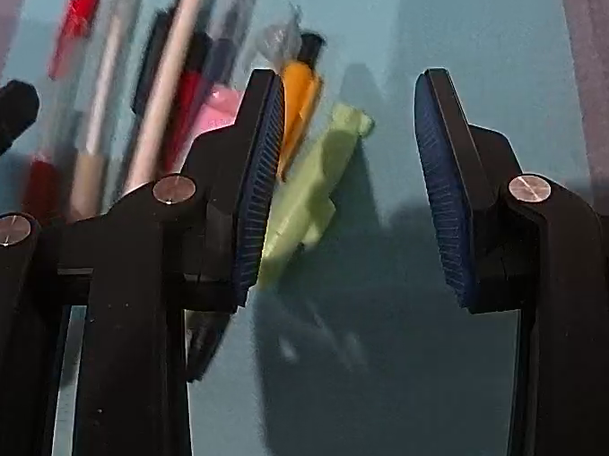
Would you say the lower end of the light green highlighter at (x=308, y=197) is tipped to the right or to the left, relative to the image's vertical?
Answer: To the left.
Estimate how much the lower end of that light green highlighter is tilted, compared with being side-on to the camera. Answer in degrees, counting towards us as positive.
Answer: 3
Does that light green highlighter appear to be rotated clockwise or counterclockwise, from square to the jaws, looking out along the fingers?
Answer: Clockwise.
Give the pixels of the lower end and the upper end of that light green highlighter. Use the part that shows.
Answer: (x=263, y=286) and (x=351, y=106)
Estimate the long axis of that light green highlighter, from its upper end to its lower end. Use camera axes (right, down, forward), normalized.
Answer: x=-0.43, y=0.90, z=0.01
